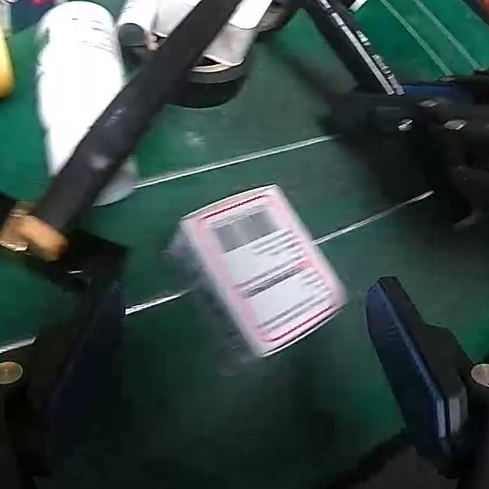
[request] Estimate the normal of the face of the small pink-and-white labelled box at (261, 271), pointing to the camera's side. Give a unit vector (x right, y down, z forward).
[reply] (0.32, -0.40, -0.86)
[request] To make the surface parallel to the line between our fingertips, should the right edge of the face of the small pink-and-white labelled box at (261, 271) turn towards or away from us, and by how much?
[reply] turn it towards us by 18°
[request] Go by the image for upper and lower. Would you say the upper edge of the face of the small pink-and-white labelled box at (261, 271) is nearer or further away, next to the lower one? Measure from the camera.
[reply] further away
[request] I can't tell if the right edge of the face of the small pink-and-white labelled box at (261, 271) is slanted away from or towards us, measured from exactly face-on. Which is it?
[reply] away
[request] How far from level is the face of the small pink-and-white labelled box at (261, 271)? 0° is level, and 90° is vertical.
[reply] 2°
